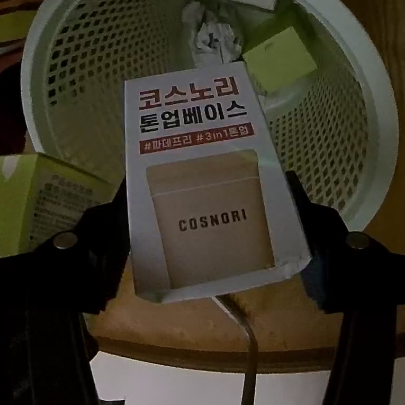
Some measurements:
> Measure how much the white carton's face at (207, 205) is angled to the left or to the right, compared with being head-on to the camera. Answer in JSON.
{"direction": "left", "degrees": 4}
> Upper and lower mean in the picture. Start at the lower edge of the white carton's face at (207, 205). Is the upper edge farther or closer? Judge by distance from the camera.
Farther.
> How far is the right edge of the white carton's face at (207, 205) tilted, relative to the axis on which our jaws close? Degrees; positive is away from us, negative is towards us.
-3
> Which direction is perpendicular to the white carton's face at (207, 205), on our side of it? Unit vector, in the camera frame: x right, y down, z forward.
x=-0.08, y=-0.34, z=-0.94
